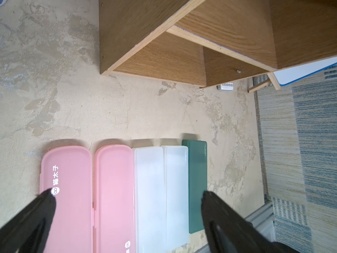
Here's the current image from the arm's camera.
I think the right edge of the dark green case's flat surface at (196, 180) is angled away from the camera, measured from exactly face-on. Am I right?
yes

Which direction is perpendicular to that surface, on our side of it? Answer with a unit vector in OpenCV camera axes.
(0.65, 0.02, -0.76)

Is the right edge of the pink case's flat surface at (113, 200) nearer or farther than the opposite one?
farther

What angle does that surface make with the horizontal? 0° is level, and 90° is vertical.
3°

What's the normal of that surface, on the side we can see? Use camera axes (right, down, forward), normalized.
(0.74, -0.04, -0.67)

